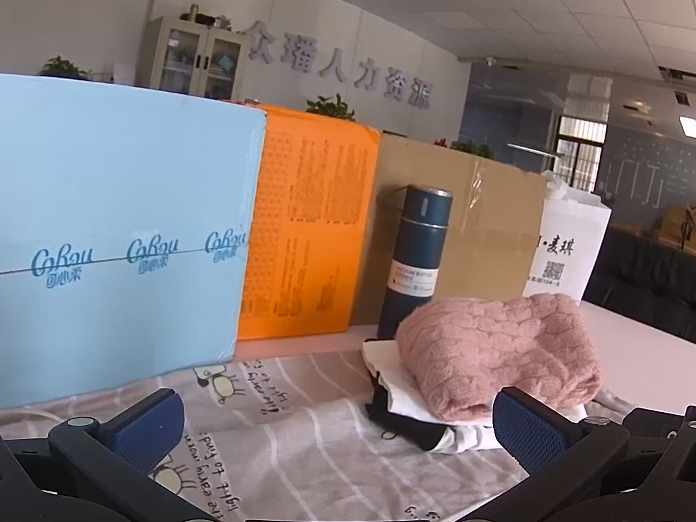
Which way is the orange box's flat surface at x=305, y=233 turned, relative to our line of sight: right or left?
Right.
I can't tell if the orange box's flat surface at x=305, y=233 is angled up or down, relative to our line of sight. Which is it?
Down.
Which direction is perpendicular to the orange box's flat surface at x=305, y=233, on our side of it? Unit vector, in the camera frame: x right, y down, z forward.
(0.56, 0.26, -0.78)
